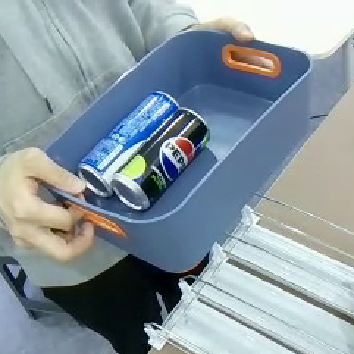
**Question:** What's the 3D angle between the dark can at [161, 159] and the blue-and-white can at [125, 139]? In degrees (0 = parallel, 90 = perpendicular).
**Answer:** 5 degrees

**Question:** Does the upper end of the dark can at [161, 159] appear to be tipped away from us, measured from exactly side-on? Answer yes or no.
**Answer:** yes

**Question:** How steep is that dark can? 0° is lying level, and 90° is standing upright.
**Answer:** 2 degrees

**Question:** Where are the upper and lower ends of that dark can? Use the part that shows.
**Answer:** [200, 117] and [123, 201]

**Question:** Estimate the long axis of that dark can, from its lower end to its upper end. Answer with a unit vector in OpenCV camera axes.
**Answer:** (0.58, -0.66, 0.48)

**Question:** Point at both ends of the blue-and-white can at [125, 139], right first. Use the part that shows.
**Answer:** [170, 96] and [82, 183]

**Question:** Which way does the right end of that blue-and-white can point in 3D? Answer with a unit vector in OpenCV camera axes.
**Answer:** (0.62, -0.68, 0.41)

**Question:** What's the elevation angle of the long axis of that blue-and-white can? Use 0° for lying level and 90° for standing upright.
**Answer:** 1 degree

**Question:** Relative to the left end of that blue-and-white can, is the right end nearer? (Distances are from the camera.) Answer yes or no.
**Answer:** no

